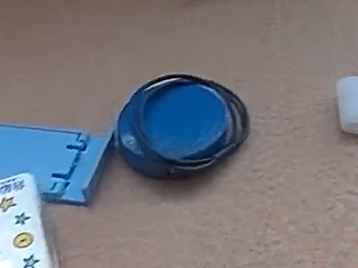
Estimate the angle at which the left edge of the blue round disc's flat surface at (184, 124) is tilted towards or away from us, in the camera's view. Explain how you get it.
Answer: Normal (right, down, forward): x=0.06, y=-0.69, z=-0.72
Result: 5 degrees towards us
